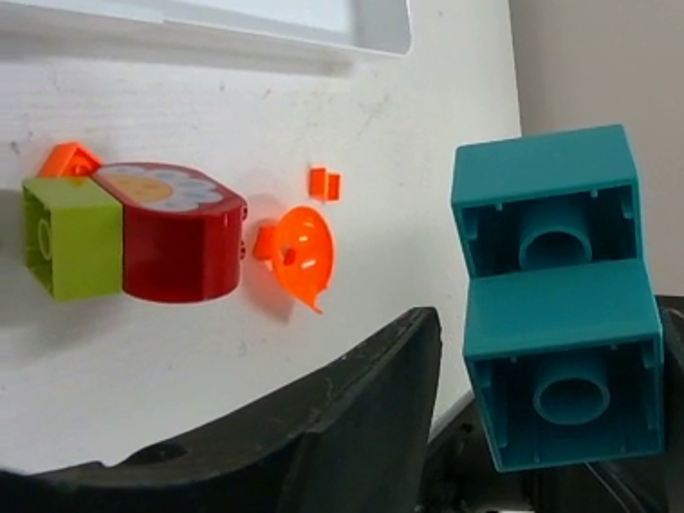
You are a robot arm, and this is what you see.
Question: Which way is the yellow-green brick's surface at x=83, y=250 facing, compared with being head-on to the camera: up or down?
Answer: Down

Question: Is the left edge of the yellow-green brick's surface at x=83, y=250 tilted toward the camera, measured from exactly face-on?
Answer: Yes

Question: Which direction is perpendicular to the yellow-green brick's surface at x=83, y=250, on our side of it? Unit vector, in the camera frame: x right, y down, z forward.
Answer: (0.48, 0.29, -0.83)

